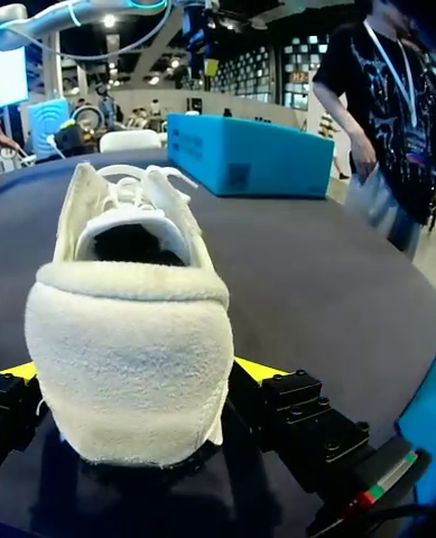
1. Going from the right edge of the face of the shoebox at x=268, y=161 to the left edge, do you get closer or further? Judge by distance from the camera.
Closer.
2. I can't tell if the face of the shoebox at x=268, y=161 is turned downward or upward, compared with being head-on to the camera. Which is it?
Down.
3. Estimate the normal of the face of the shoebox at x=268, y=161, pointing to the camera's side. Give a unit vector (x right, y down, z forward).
[0.39, 0.61, -0.69]
